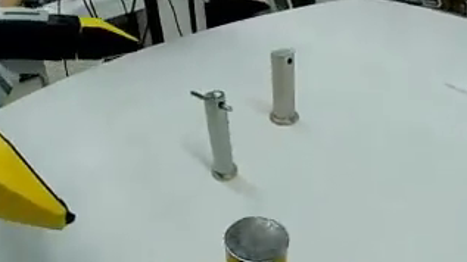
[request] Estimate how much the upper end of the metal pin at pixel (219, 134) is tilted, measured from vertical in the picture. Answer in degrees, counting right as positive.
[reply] -8
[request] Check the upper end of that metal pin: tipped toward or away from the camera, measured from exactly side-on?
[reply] Toward.
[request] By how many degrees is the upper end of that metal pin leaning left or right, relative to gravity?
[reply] 0°.
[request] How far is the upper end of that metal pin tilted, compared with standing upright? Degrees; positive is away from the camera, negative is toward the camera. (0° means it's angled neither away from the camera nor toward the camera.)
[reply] 1
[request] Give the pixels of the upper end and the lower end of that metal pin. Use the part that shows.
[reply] (213, 88) and (225, 179)
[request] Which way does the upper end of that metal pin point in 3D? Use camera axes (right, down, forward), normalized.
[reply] x=-0.09, y=-0.85, z=-0.52
